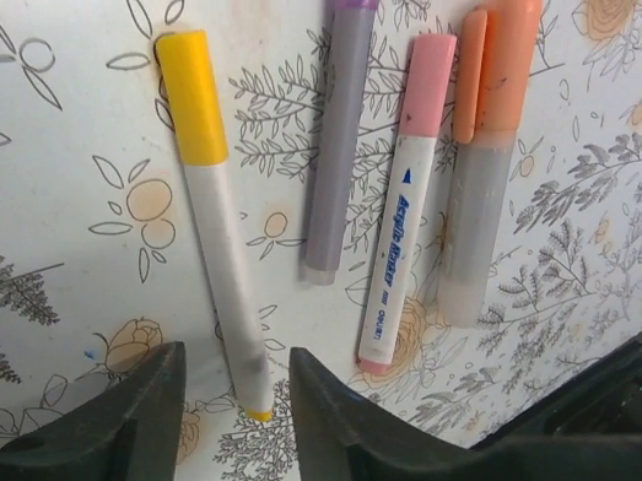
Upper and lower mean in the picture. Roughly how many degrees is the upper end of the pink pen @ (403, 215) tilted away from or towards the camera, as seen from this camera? towards the camera by 12°
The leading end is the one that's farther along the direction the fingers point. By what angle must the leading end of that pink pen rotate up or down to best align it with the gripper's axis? turn it down by 63°
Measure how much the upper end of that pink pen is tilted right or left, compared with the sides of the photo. right by 11°
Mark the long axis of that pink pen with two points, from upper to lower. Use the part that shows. (438, 34) and (371, 373)
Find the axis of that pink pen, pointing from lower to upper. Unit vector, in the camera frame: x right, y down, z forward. x=0.12, y=-0.96, z=-0.26
